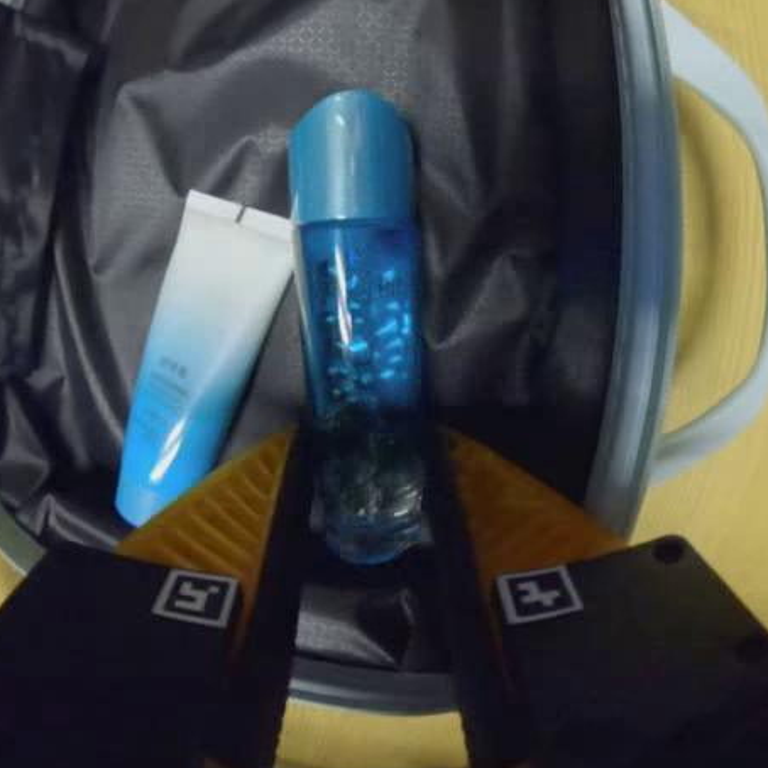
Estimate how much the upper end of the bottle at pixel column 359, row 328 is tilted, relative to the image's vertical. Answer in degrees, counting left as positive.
5
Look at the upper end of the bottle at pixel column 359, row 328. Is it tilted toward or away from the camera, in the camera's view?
Toward.
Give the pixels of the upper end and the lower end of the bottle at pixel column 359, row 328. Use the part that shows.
column 341, row 90 and column 380, row 563
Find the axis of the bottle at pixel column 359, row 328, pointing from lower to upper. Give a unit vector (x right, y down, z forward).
[-0.07, -0.96, -0.26]
